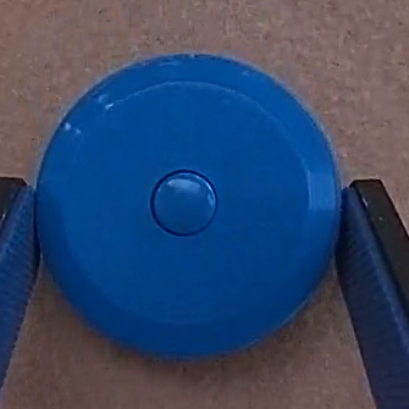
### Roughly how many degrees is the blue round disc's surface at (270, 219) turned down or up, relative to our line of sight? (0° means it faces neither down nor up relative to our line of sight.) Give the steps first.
Normal (right, down, forward): (-0.04, 0.02, -1.00)
Result: down by 2 deg

